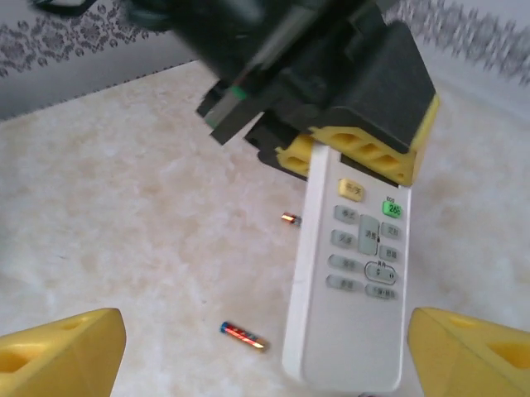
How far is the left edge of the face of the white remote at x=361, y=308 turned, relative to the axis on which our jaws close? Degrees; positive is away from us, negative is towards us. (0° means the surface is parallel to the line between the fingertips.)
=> -28
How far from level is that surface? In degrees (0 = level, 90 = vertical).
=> 40°
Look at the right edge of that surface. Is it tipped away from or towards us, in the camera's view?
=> Away from us
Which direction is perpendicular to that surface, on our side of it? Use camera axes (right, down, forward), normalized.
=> [0.46, -0.16, -0.87]
